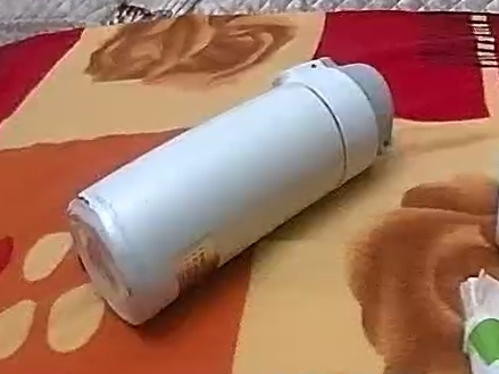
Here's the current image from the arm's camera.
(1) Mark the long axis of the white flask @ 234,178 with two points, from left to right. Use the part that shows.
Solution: 88,278 and 390,91
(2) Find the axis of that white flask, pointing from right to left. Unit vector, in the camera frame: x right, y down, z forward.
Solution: x=-0.77, y=0.45, z=-0.46
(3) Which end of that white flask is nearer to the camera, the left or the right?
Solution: the left end
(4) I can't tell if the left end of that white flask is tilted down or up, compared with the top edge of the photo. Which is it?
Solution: down
